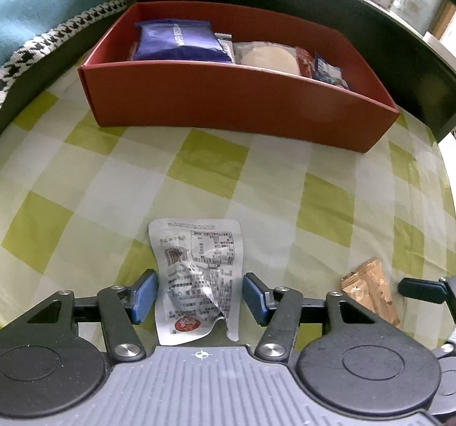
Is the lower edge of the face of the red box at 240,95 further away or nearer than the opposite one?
further away

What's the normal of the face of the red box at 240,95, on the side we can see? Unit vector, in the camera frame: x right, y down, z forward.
x=0.01, y=0.90, z=-0.43

